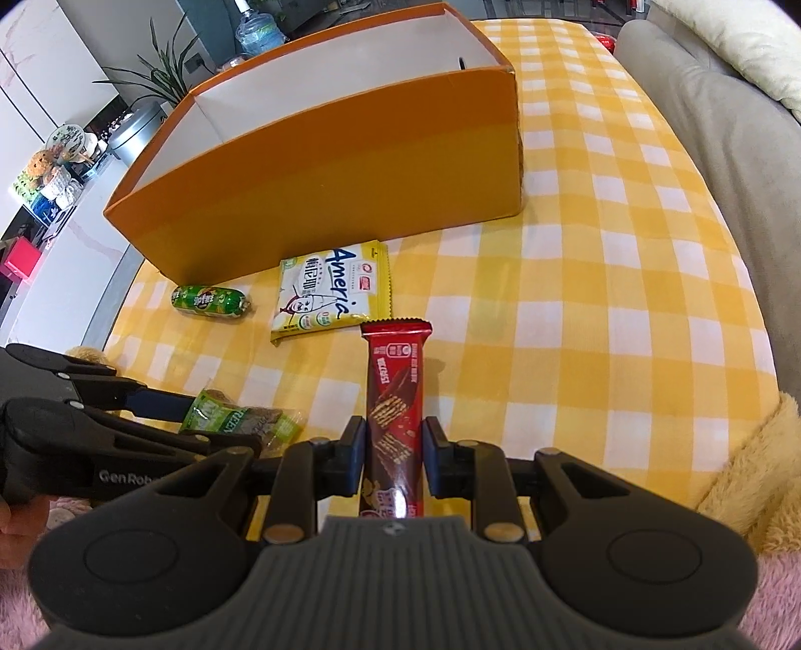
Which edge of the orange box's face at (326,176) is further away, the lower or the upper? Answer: lower
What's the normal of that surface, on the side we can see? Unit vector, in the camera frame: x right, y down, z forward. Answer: (0.06, 0.85, -0.52)
